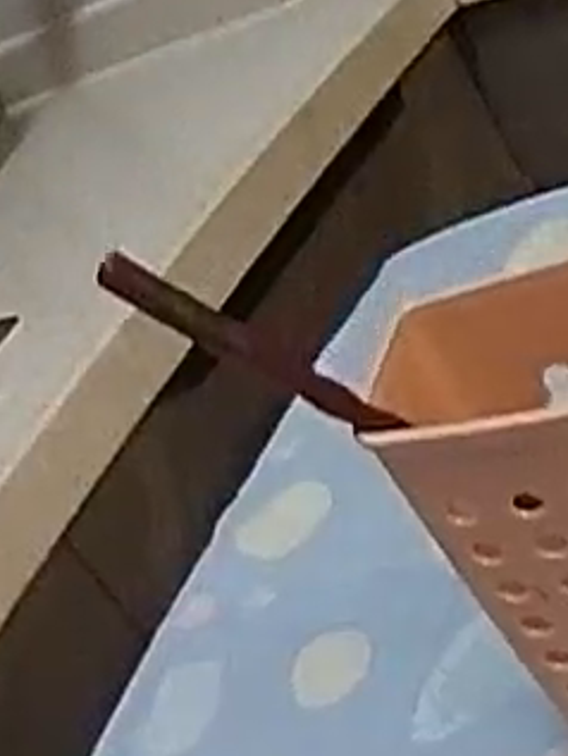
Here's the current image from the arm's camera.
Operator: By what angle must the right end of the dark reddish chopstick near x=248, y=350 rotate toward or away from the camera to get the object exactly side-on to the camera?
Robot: Turn it toward the camera by 20°.
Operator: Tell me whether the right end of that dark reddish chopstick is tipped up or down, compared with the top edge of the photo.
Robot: Down.
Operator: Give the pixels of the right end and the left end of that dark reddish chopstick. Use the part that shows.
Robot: x=398, y=434 and x=100, y=263
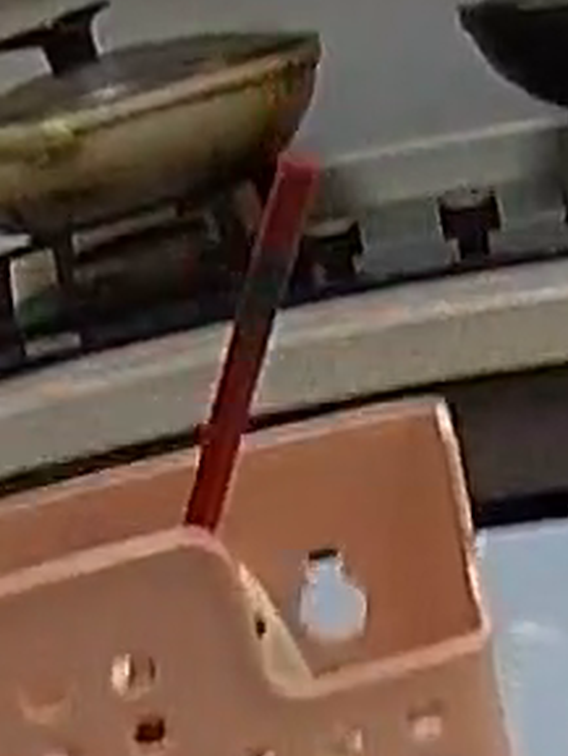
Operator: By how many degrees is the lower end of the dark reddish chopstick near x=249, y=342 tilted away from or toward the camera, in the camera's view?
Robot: Away by 15°.
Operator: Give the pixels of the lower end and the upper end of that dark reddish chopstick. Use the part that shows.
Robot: x=199, y=532 and x=302, y=154
